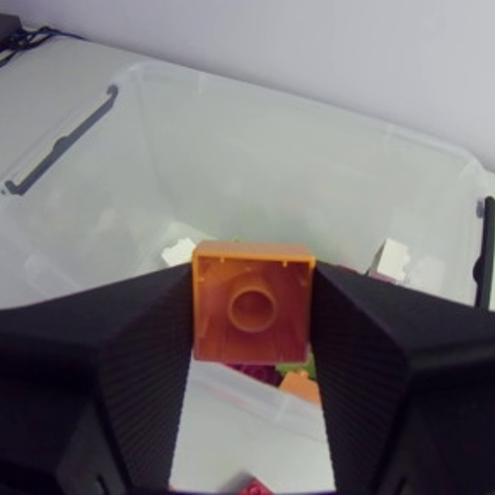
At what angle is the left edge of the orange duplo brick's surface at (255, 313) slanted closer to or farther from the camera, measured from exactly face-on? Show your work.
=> Normal (right, down, forward): x=-0.03, y=0.21, z=-0.98
Result: farther by 1 deg
